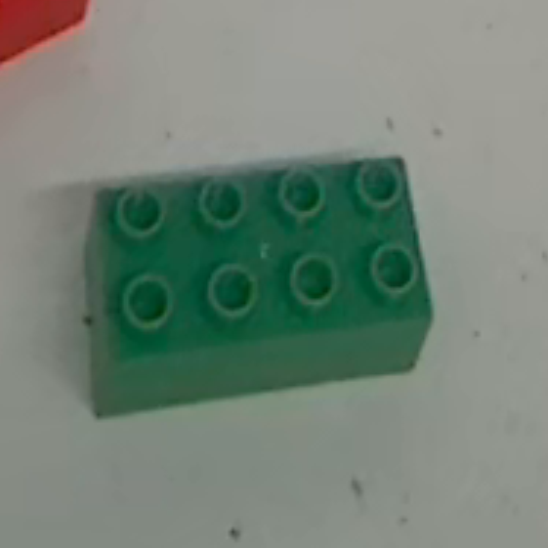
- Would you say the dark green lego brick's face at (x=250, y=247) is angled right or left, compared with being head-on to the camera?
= right
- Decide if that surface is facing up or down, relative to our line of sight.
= up
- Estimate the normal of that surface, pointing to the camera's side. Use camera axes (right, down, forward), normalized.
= (0.17, -0.38, -0.91)
